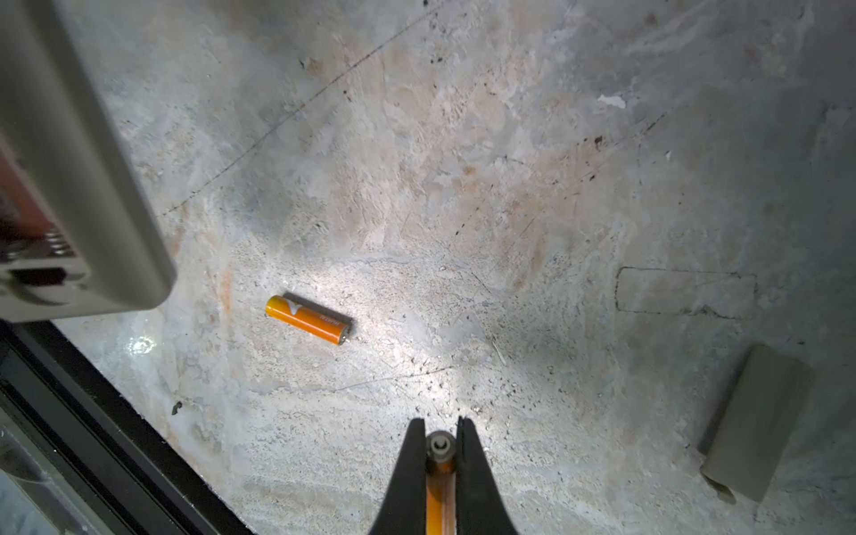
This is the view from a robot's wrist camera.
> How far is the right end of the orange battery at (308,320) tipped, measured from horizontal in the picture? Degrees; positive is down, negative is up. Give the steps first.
Ends: right (345,337); left (267,301)
Result: 25
